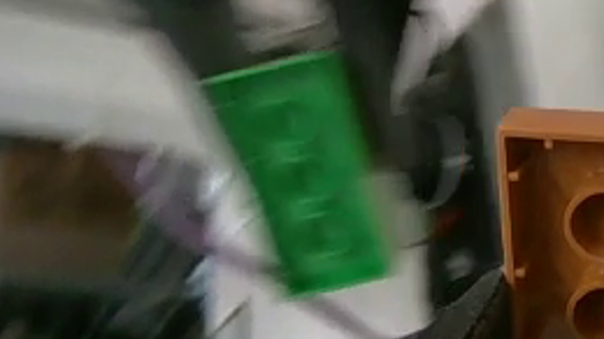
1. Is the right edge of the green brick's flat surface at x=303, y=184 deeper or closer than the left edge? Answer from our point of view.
Closer.
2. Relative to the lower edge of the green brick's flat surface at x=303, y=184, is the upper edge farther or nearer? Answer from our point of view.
Nearer.
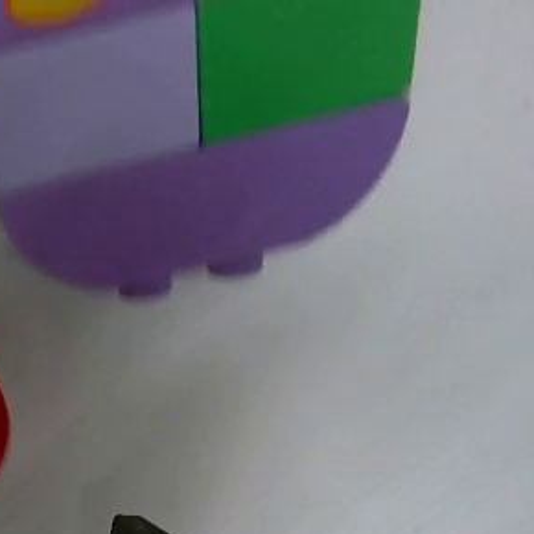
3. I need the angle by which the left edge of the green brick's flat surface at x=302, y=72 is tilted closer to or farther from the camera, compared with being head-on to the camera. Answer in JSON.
{"direction": "closer", "degrees": 30}
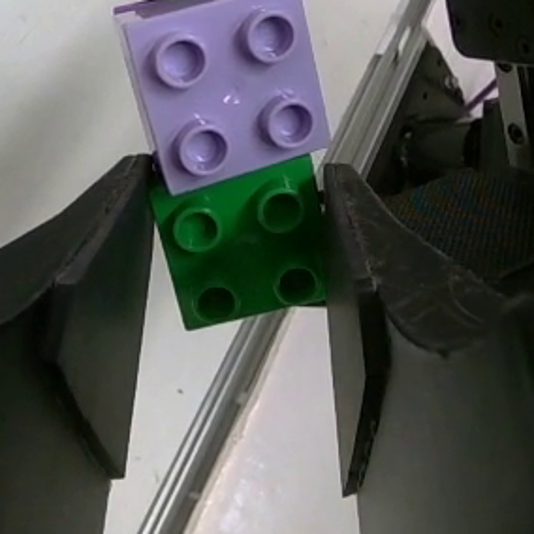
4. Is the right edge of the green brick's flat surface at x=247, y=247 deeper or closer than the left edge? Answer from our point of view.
Deeper.
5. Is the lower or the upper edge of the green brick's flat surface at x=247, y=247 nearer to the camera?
The upper edge.
